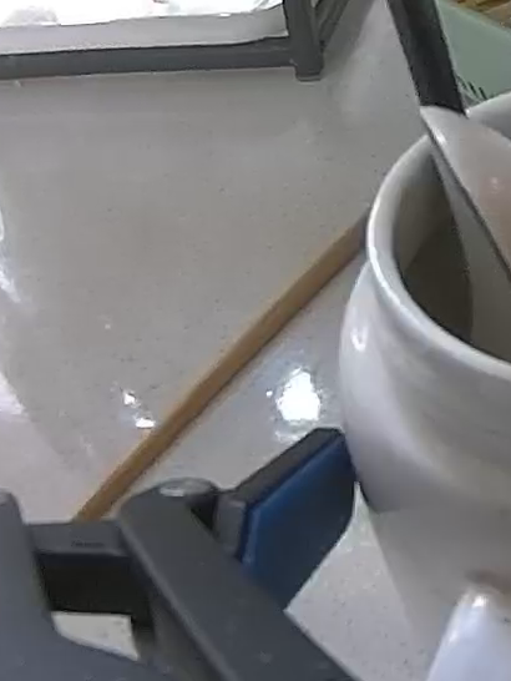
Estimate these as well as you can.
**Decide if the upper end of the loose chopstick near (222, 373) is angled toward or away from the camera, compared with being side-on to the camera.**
away

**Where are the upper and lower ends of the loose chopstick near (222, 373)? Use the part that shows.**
(365, 228) and (85, 520)

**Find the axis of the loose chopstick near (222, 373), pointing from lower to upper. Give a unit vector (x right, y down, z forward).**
x=0.66, y=-0.66, z=0.37

